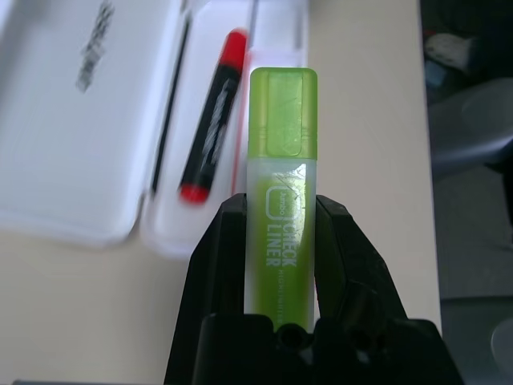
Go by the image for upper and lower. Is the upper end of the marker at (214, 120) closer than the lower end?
No.

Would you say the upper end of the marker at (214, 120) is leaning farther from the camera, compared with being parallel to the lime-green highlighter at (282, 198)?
Yes.

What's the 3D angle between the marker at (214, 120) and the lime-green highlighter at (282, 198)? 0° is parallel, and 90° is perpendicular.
13°.

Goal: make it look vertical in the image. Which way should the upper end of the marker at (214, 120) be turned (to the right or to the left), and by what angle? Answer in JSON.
{"turn": "left", "degrees": 16}

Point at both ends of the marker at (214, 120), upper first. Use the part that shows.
(240, 28) and (190, 203)

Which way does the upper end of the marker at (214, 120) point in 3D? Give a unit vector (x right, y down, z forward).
x=0.20, y=-0.93, z=0.32

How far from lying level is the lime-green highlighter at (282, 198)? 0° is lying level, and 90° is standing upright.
11°.

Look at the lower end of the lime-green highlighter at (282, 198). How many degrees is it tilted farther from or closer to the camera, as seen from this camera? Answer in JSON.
{"direction": "closer", "degrees": 8}

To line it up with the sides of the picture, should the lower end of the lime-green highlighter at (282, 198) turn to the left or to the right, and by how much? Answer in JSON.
{"turn": "right", "degrees": 4}

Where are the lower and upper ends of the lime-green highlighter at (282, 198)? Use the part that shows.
(274, 329) and (290, 68)

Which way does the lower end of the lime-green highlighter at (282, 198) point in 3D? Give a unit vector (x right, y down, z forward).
x=-0.07, y=0.99, z=-0.14

